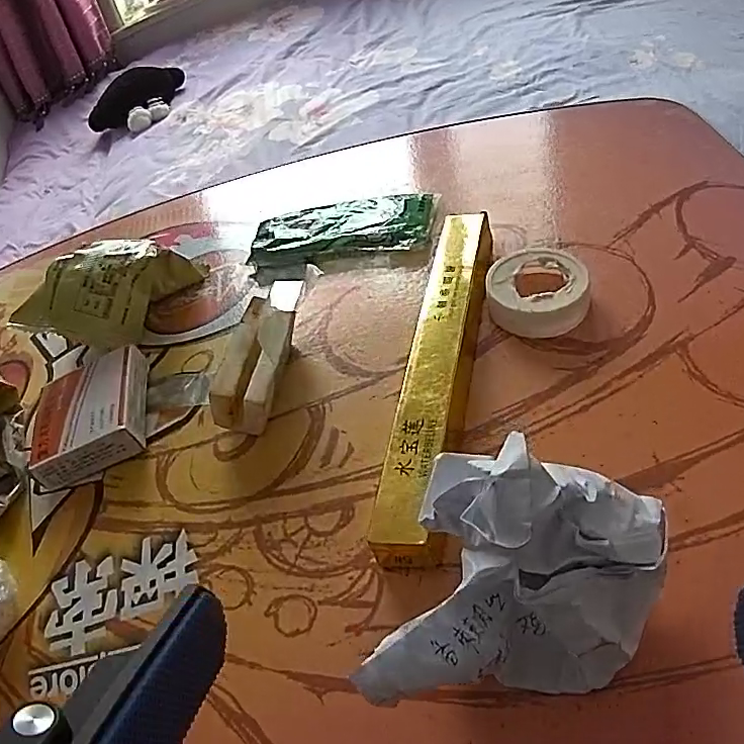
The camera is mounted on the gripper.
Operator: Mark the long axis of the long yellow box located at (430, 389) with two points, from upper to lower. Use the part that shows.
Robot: (475, 212) and (390, 568)
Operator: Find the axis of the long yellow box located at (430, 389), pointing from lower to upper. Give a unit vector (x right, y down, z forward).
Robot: (0.24, -0.74, 0.63)
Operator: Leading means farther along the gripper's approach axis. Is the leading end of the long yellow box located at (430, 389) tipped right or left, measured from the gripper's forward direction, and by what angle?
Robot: 9° right.
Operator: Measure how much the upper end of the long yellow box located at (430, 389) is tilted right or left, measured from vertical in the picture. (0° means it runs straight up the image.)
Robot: 13° right.
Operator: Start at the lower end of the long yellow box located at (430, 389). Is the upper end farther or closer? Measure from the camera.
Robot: Farther.
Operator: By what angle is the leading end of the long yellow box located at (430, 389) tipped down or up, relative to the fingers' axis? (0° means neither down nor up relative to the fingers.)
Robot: 37° up.
